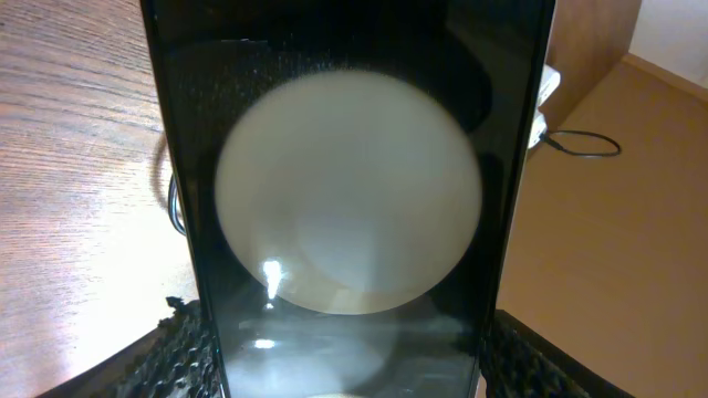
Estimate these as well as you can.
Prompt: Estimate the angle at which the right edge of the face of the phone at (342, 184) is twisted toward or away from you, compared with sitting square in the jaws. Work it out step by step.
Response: Normal (right, down, forward): (0.02, 0.35, -0.94)
Line between the fingertips: (1.00, 0.01, 0.00)
Result: 1 degree away from me

